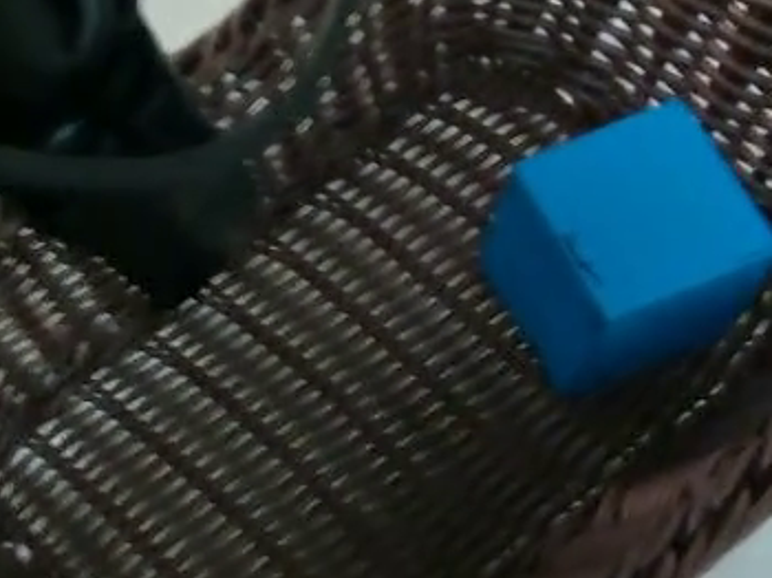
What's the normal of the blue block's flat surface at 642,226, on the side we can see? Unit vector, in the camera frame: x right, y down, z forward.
[0.04, -0.39, -0.92]
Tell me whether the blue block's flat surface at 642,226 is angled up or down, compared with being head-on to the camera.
up
